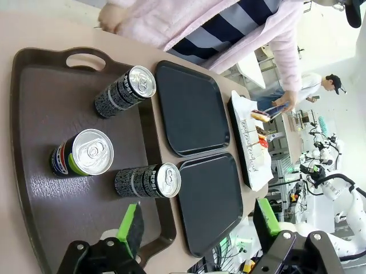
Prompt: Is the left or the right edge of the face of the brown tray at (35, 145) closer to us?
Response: The left edge.

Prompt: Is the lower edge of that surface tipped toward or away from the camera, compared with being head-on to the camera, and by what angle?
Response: 9 degrees toward the camera.

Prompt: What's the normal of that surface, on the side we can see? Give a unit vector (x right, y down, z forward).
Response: [0.77, -0.19, -0.61]

